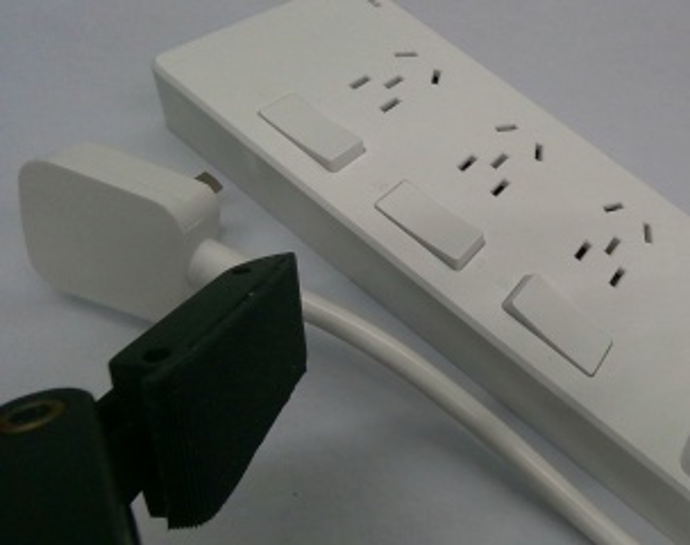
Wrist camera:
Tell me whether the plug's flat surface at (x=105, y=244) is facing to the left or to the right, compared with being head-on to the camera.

Left

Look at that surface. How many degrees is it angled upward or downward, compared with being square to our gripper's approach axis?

13 degrees down

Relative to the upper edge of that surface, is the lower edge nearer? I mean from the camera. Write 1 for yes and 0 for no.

0

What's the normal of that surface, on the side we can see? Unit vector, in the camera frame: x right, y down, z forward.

[-0.32, 0.51, -0.80]

